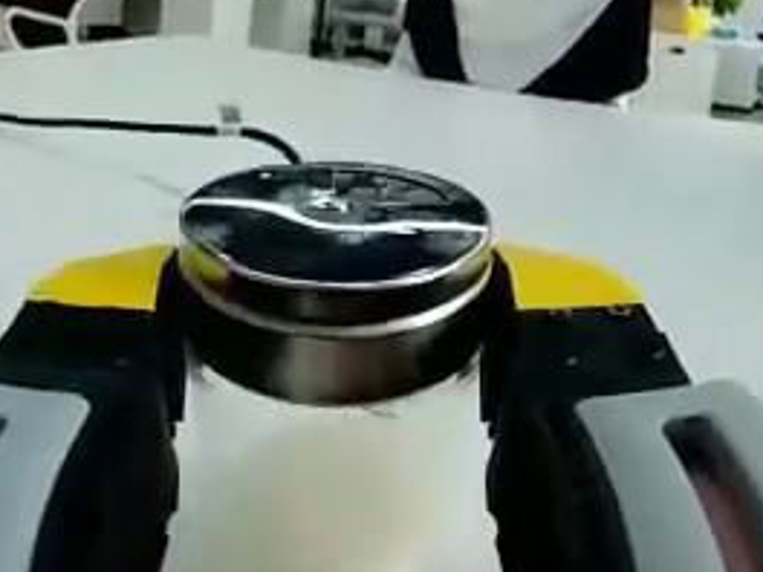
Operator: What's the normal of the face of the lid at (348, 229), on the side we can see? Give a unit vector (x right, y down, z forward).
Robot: [0.07, -0.82, -0.57]
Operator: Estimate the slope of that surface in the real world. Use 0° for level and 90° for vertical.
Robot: 5 degrees
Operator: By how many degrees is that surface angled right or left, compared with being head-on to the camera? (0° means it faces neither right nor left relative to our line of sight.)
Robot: 6 degrees right
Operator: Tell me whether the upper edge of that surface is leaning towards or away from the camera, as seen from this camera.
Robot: away
